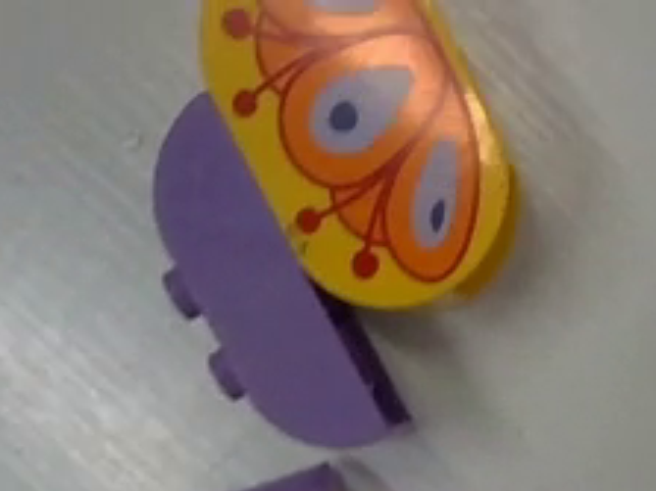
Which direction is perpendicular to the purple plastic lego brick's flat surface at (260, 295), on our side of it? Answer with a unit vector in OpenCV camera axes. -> [-0.21, -0.08, -0.97]
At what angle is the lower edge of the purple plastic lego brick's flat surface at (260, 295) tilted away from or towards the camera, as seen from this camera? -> towards by 3°
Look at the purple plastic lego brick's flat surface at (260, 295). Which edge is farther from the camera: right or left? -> left
